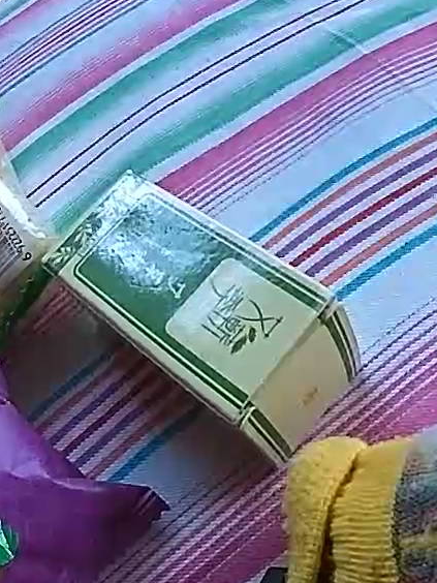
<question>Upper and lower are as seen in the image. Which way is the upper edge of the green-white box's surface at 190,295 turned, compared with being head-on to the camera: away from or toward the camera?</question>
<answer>Away</answer>
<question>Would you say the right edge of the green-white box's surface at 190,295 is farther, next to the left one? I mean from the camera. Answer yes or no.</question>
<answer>No</answer>
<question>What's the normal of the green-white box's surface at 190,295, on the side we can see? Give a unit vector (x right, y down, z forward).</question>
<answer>(-0.36, -0.49, -0.80)</answer>
